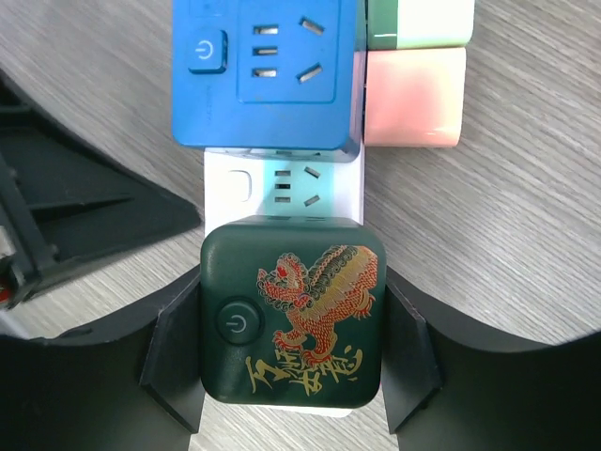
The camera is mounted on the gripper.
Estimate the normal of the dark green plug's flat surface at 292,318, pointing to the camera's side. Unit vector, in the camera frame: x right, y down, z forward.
x=-0.07, y=0.00, z=-1.00
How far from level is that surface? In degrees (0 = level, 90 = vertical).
12°
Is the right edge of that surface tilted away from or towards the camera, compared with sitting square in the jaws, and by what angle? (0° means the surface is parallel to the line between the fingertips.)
4° towards the camera
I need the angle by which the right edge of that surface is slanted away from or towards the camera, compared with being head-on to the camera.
6° towards the camera
